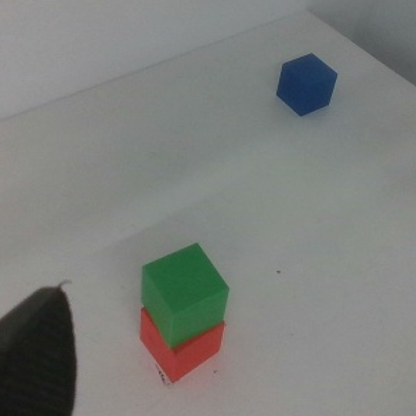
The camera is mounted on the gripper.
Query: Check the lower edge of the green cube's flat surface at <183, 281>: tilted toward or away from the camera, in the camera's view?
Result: Toward
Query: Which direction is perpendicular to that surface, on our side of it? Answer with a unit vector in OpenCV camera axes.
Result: x=0.07, y=-0.61, z=-0.79
